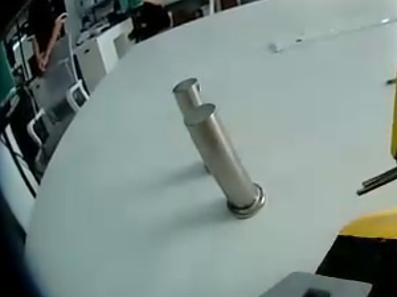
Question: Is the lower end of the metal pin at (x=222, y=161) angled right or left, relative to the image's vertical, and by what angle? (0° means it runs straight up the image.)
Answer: 30° right.

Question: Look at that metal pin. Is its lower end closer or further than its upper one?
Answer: Further.

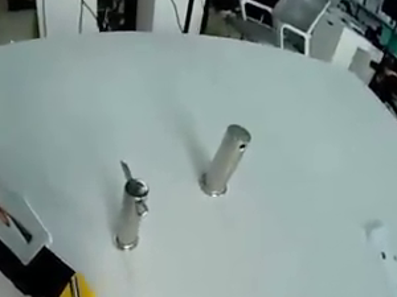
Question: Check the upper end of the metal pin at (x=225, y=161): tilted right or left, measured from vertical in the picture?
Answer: Right.

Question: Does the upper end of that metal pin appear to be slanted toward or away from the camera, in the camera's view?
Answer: Toward.

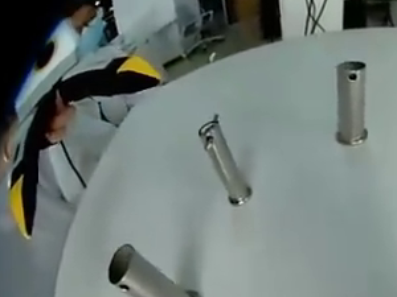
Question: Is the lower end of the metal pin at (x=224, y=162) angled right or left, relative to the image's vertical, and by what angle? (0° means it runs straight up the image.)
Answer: 26° right.

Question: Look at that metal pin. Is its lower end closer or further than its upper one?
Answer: Further.

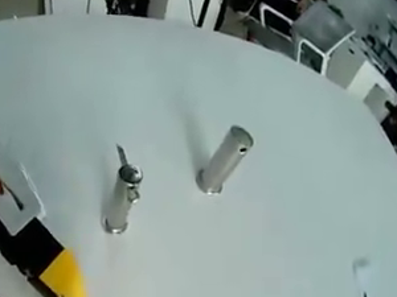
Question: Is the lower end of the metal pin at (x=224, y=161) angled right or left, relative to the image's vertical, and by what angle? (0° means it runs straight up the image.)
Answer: 36° left.

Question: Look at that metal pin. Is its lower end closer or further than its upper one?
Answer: Further.

